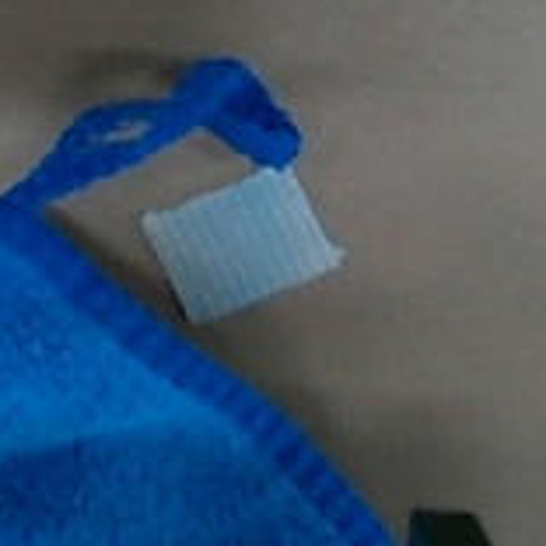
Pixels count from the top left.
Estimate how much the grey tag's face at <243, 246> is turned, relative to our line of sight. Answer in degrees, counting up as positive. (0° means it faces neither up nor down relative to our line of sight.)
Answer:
-15
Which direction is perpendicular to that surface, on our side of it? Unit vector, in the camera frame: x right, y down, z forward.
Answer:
[0.10, 0.28, -0.96]
